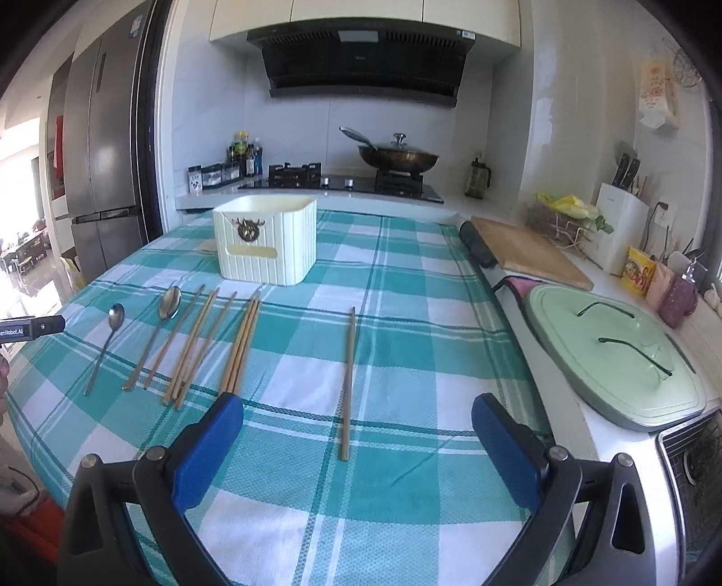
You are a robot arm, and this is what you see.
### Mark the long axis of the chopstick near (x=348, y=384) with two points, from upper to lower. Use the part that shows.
(x=353, y=307) and (x=344, y=461)

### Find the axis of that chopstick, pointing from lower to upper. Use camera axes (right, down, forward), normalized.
(0.01, -0.51, 0.86)

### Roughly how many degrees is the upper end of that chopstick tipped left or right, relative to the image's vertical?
3° right

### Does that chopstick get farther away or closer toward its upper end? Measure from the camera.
farther away

